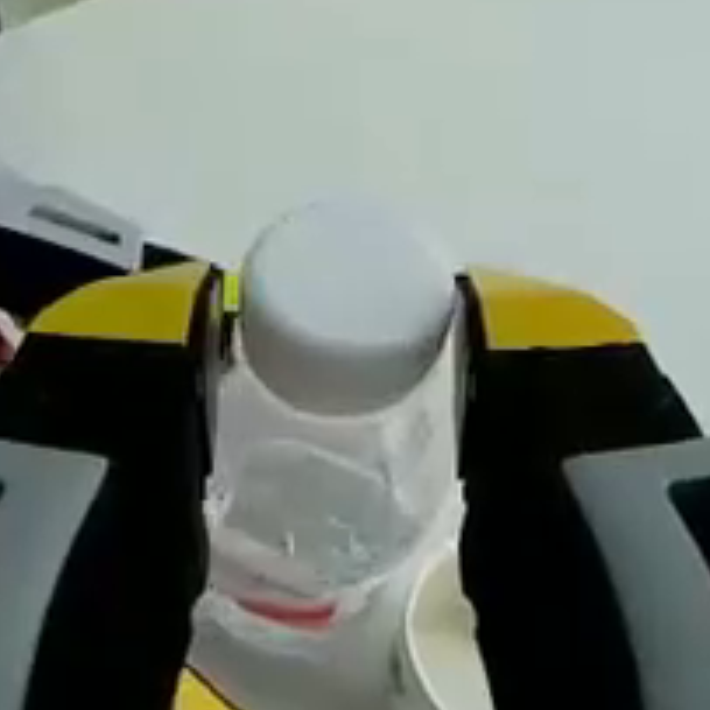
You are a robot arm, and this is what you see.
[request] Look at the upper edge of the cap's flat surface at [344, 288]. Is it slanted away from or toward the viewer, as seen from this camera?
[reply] Away from the viewer
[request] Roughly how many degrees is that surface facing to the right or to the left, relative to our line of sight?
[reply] 6 degrees to the right
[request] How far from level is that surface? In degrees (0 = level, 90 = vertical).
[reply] 18 degrees
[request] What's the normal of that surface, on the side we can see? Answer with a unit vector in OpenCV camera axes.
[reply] [0.12, -0.27, -0.96]
